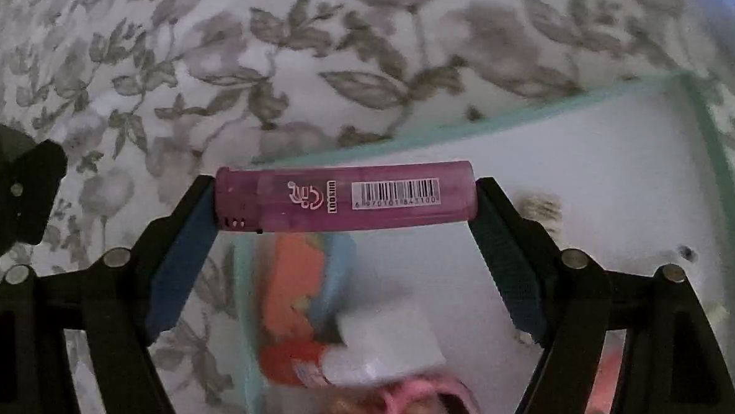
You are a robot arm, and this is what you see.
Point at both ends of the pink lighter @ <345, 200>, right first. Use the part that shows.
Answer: <476, 190> and <213, 200>
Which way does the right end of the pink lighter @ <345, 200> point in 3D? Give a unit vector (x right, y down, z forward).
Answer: x=0.99, y=-0.05, z=0.13
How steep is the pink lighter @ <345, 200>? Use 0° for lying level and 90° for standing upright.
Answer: 16 deg
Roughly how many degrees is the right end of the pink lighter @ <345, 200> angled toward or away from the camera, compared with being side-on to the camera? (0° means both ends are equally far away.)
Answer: 5 deg away from the camera
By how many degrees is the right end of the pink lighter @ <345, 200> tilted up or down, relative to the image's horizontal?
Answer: 2 deg up
